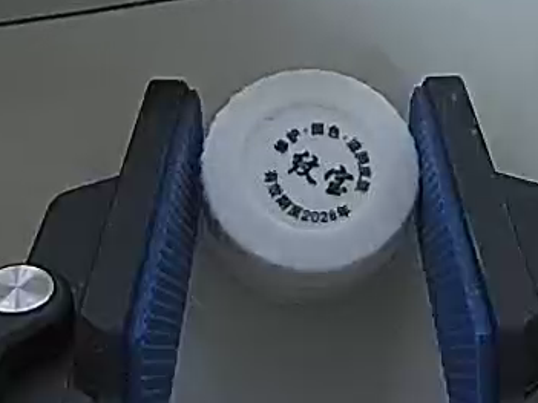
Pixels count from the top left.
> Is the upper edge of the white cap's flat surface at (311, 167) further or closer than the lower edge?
further
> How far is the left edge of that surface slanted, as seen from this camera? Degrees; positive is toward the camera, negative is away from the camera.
7
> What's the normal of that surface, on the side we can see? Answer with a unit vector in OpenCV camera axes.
x=0.08, y=-0.30, z=-0.95
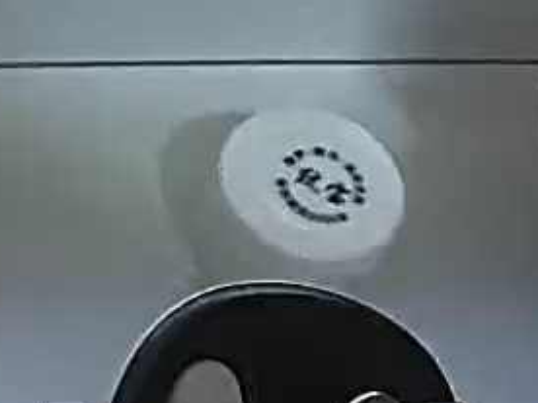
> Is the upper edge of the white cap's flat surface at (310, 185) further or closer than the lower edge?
further
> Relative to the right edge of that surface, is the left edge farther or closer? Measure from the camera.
closer
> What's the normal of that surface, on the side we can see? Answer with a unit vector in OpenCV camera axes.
x=0.25, y=-0.56, z=-0.79
